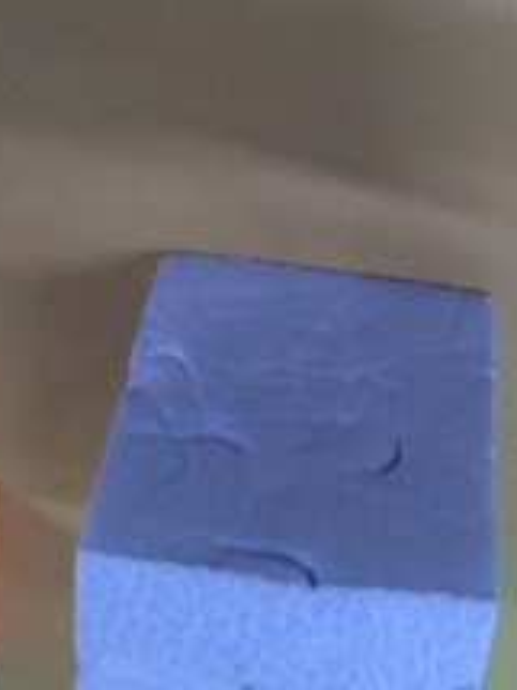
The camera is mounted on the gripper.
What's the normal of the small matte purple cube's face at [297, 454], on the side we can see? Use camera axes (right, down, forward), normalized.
[0.07, -0.73, -0.68]
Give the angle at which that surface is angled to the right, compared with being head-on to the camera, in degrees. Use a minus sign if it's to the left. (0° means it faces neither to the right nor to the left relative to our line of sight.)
6
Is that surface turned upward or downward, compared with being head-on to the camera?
upward
